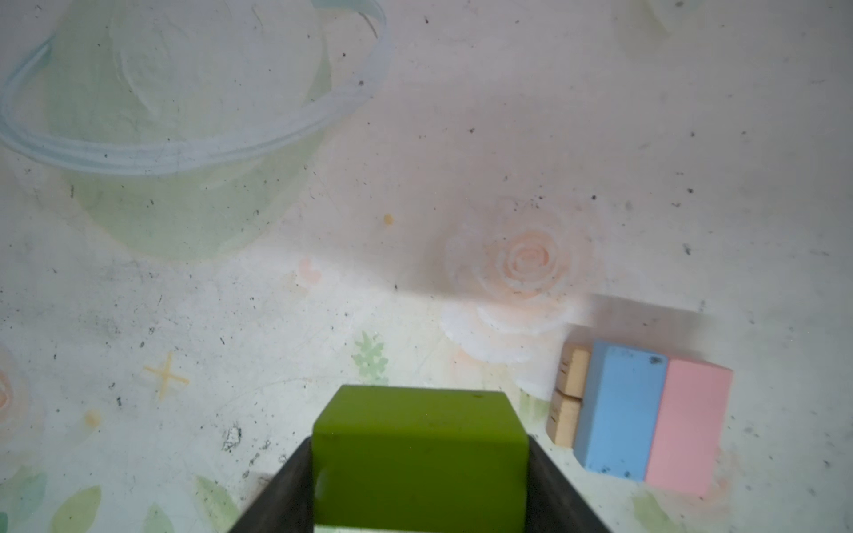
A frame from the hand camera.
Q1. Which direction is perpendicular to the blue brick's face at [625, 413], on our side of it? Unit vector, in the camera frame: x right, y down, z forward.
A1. x=-0.07, y=-0.01, z=-1.00

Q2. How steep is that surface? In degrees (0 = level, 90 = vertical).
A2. 0 degrees

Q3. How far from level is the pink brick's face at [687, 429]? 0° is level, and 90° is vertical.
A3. 1 degree

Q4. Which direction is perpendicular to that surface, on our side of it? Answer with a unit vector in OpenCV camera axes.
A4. x=-0.07, y=-0.01, z=-1.00

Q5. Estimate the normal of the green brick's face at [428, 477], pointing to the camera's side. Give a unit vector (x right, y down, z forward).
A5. x=-0.02, y=-0.06, z=-1.00

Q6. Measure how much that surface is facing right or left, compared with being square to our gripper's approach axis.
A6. 4 degrees left

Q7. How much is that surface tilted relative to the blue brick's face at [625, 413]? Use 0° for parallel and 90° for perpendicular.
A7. 4 degrees

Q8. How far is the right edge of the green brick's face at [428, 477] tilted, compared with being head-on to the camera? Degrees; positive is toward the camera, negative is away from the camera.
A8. 1

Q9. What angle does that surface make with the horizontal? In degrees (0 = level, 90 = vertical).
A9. 4 degrees

